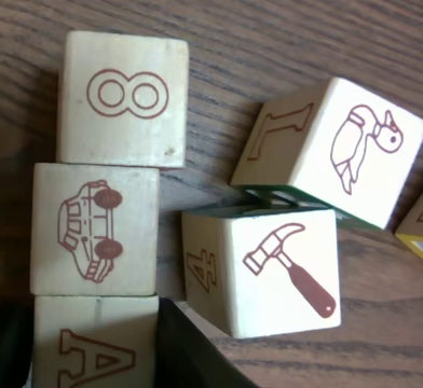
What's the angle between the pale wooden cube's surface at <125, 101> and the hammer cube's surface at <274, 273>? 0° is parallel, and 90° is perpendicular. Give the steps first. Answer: Normal (right, down, forward): x=0.43, y=-0.02, z=-0.90
Other normal: x=0.42, y=0.01, z=-0.91
Result: 2°.
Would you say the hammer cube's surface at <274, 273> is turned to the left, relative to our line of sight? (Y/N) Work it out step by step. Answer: Normal (right, down, forward): x=0.42, y=0.01, z=-0.91
Result: N
